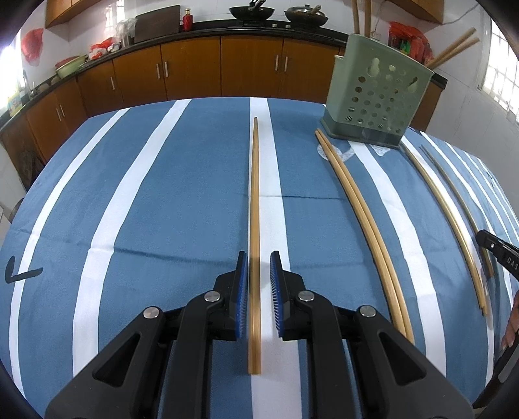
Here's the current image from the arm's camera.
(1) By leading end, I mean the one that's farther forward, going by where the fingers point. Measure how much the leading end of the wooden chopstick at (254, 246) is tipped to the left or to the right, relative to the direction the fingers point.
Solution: 0 degrees
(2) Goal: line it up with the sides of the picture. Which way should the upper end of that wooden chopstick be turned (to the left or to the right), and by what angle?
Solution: 0 degrees
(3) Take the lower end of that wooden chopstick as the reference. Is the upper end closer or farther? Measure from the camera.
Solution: farther
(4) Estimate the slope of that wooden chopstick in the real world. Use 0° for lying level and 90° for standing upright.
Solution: 1 degree
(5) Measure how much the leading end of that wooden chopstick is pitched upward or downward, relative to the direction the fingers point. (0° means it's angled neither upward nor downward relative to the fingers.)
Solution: 36 degrees upward
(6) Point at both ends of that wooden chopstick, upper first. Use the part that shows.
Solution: (255, 117) and (255, 374)
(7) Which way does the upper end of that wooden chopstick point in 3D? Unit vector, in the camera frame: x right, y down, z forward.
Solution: [-0.01, -0.79, 0.61]
